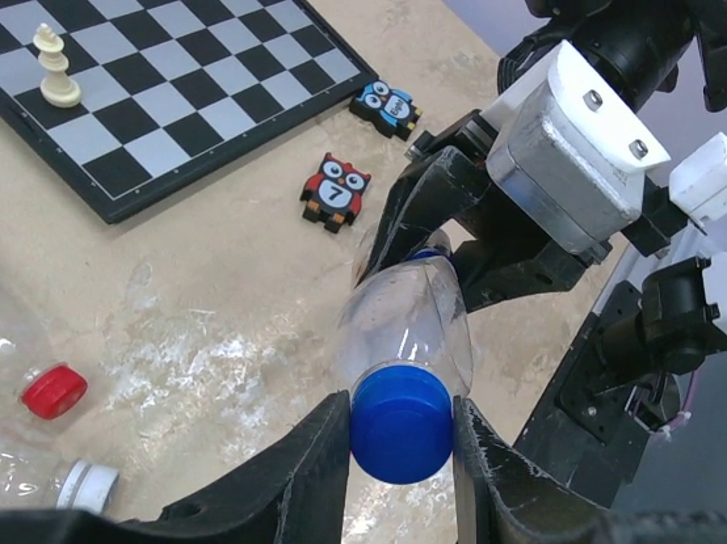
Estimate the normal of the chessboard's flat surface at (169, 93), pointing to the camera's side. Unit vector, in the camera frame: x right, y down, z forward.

x=0.31, y=-0.43, z=-0.85

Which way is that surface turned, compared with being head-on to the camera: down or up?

Up.

